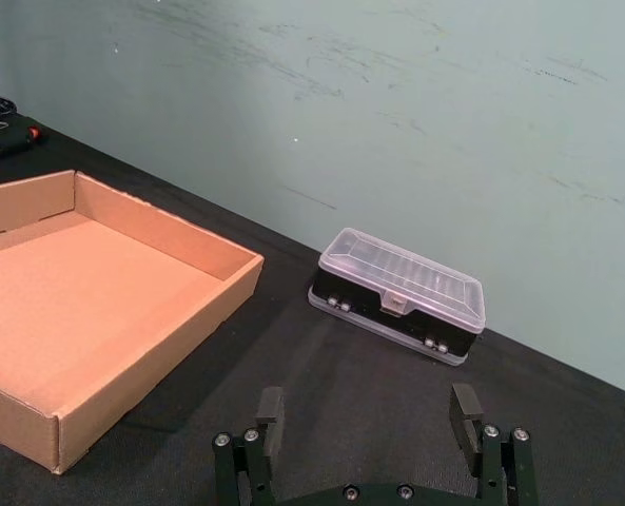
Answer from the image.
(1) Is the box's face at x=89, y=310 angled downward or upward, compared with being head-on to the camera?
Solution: Up
